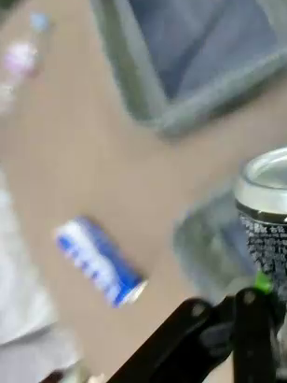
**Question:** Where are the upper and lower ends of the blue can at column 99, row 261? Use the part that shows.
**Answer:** column 65, row 220 and column 136, row 299

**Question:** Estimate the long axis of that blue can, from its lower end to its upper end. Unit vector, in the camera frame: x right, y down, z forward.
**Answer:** x=-0.67, y=-0.67, z=0.30

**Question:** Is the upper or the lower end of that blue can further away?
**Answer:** The upper end

